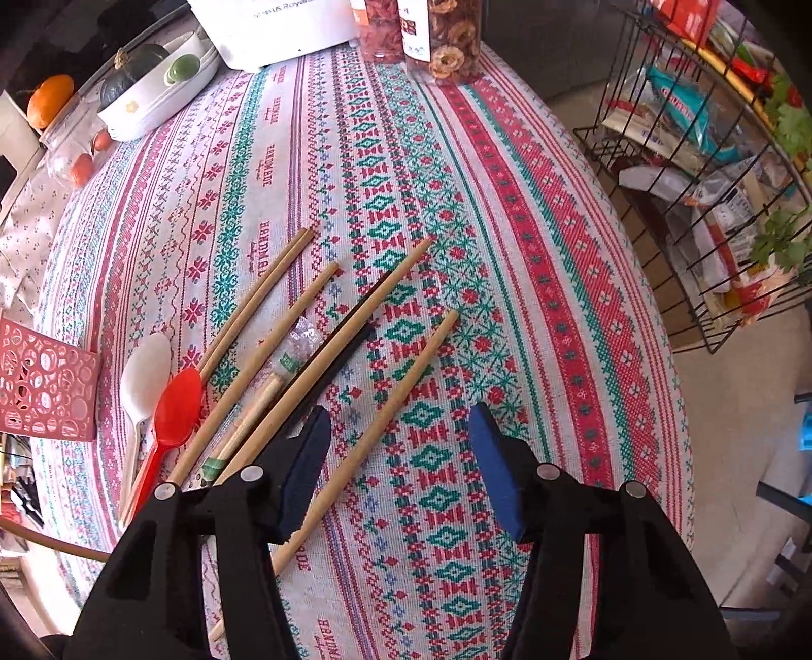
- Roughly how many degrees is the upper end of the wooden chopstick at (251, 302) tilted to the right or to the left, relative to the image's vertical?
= 37 degrees right
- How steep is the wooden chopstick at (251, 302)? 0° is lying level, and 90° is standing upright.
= 1 degree
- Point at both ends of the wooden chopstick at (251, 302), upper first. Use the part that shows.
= (311, 230) and (199, 379)
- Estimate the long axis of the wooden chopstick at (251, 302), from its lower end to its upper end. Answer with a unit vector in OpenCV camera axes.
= (0.60, -0.78, 0.16)
